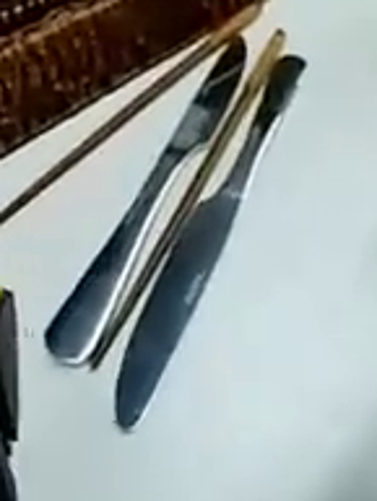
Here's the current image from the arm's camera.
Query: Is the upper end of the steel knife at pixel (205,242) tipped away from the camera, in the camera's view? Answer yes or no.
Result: yes
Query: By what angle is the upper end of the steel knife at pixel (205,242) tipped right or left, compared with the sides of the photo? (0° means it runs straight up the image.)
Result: right by 27°
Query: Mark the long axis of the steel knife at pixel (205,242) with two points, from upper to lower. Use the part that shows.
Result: (297,57) and (108,421)
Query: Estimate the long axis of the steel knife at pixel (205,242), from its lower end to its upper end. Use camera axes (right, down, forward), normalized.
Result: [0.39, -0.74, 0.54]
